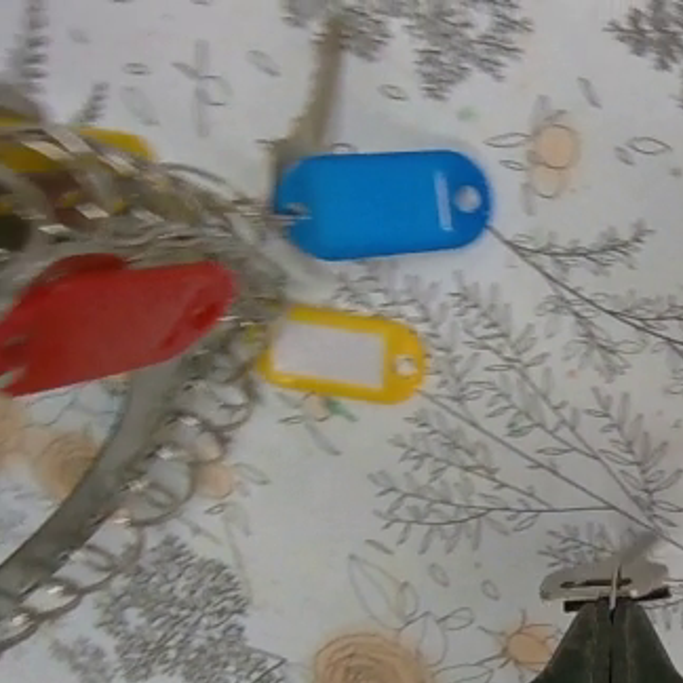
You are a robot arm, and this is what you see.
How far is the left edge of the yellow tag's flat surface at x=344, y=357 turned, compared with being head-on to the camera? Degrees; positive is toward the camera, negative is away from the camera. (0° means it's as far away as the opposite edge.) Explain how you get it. Normal (right, down, forward): [-0.44, 0.17, -0.88]
Result: -26
